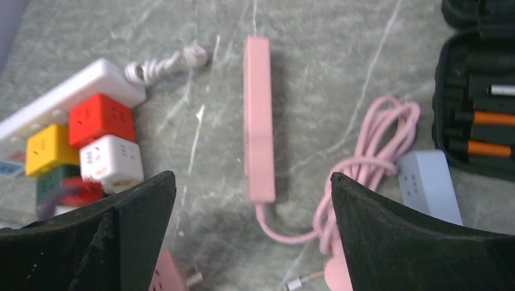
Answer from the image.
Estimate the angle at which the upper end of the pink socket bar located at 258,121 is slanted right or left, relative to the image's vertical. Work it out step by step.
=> Ends: upper 256,35; lower 259,203
Result: 1° left.
